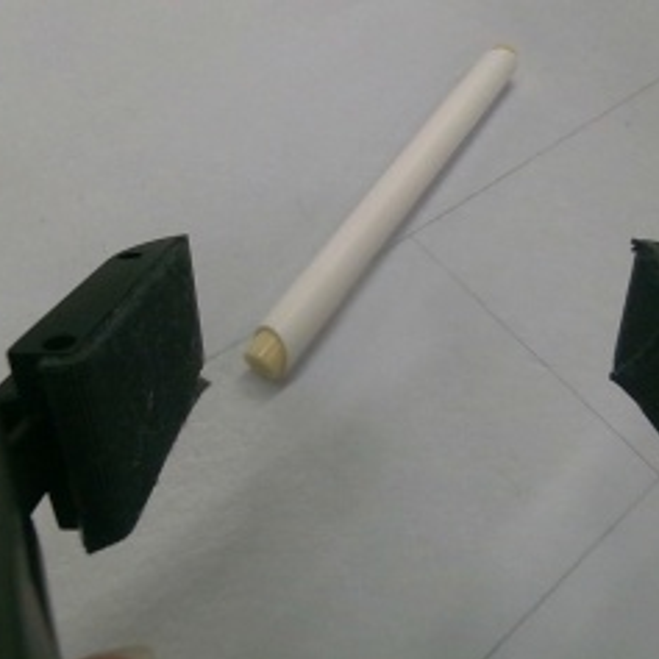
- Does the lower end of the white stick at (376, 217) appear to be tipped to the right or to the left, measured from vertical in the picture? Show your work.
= Ends: lower (255, 370); upper (511, 49)
Result: left
